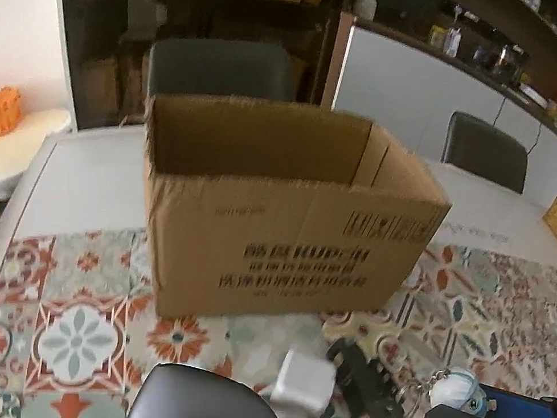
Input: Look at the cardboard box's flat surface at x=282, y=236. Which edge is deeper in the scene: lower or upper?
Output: the lower edge
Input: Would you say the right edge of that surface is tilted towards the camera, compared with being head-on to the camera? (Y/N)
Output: N
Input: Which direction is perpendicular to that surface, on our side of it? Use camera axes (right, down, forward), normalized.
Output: (0.22, 0.64, -0.74)
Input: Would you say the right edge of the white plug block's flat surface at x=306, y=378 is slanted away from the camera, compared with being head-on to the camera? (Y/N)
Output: Y
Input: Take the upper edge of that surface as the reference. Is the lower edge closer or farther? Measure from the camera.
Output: closer
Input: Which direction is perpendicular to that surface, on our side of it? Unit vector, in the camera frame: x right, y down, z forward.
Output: (0.18, -0.82, -0.55)
